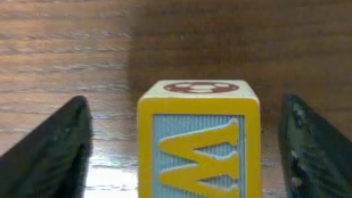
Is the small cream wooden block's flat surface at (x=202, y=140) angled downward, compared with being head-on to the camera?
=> yes
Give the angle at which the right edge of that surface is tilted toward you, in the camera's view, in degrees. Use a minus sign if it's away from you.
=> 1
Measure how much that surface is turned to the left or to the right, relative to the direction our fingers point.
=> to the left by 5 degrees
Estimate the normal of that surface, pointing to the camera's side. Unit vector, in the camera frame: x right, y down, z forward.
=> (-0.09, 0.20, -0.98)
